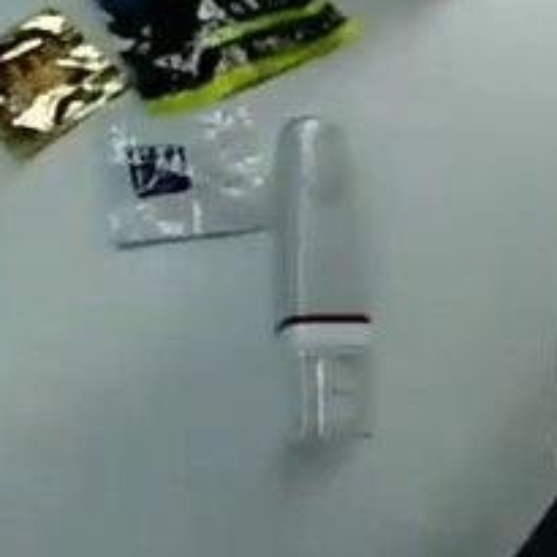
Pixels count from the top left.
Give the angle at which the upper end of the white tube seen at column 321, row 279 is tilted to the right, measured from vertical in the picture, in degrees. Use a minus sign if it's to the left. -5
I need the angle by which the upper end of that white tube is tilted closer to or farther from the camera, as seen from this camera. 20 degrees farther from the camera
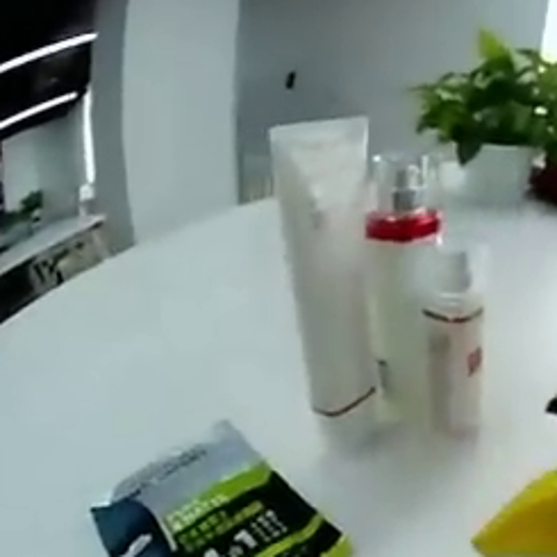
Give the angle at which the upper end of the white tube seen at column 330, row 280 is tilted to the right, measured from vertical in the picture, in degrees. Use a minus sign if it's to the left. -6
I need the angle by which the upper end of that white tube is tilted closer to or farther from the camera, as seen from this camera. 21 degrees closer to the camera
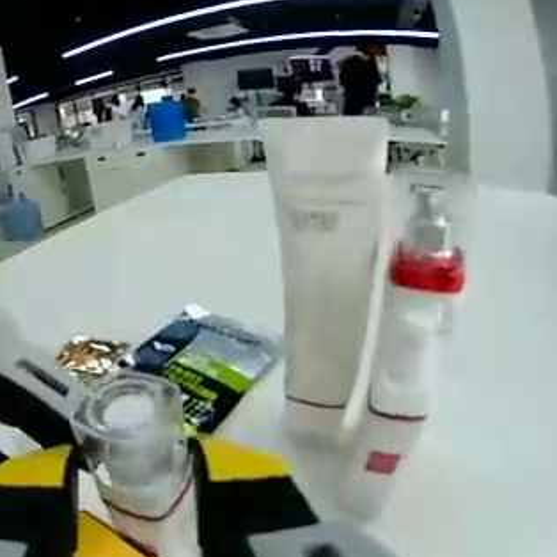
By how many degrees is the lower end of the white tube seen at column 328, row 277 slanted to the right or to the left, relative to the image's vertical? 1 degree to the left
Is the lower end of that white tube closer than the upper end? nope
